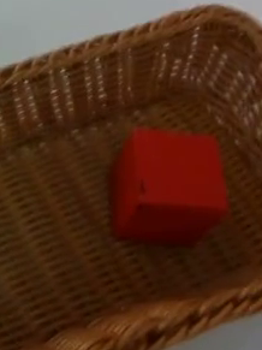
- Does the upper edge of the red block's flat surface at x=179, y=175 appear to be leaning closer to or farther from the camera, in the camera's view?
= farther
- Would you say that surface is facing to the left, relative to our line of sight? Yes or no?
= no
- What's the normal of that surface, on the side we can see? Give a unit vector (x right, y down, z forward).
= [0.30, -0.48, -0.82]
